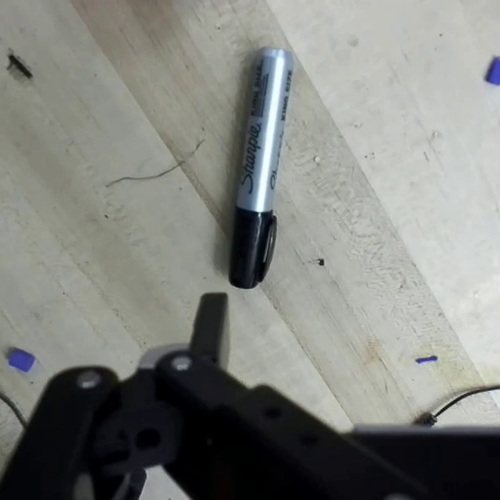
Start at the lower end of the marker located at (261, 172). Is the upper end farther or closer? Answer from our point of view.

Closer

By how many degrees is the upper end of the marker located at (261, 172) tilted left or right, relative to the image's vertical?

6° right

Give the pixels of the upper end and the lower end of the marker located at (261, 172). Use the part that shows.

(273, 48) and (249, 288)

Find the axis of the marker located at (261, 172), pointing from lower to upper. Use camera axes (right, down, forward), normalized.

(0.10, -0.96, -0.28)

